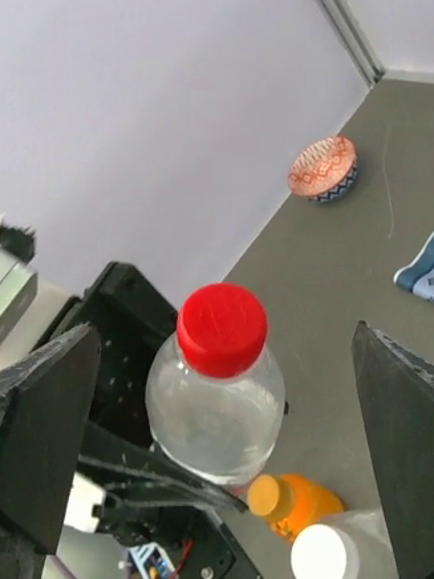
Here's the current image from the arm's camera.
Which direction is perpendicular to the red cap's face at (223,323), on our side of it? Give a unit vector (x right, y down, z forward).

x=-0.05, y=-0.47, z=-0.88

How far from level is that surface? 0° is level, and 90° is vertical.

37 degrees

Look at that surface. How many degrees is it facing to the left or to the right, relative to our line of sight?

left by 2 degrees

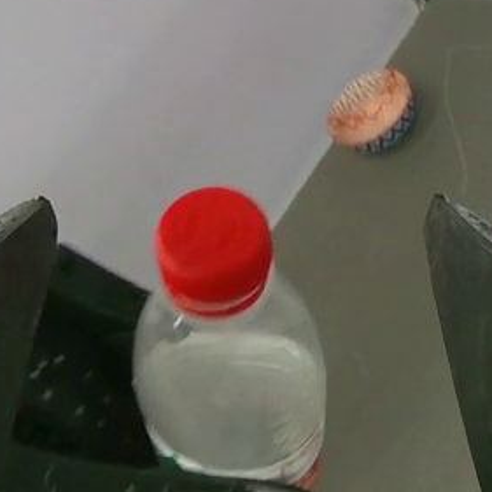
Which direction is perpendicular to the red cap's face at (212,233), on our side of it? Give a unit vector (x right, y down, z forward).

x=-0.05, y=-0.46, z=-0.89

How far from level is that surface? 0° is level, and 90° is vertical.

38 degrees

